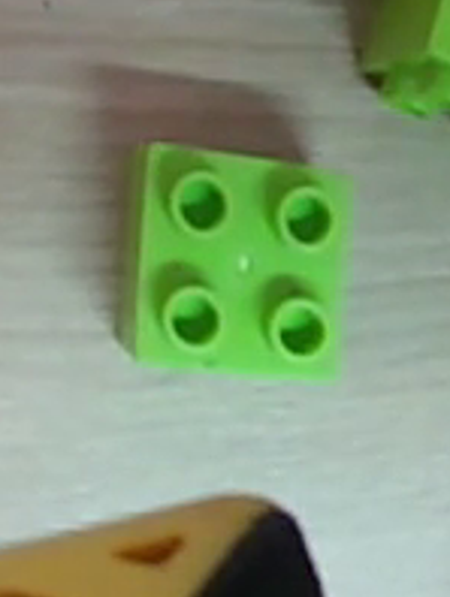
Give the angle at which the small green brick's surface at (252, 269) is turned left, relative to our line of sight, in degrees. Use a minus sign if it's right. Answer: -11
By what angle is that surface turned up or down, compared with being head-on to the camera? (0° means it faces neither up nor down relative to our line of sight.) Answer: down by 3°
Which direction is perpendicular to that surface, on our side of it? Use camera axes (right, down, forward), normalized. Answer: (0.18, 0.07, -0.98)
